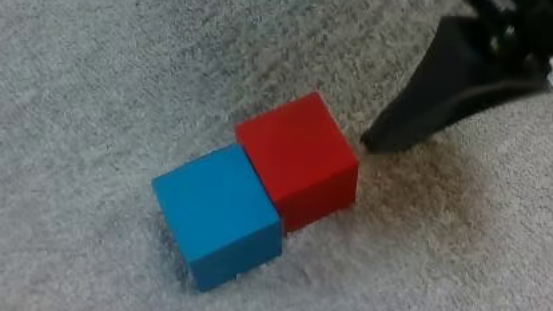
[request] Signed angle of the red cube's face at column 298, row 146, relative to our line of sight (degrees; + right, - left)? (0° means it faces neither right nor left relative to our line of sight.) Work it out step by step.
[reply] Normal (right, down, forward): (-0.05, -0.45, -0.89)
Result: -2
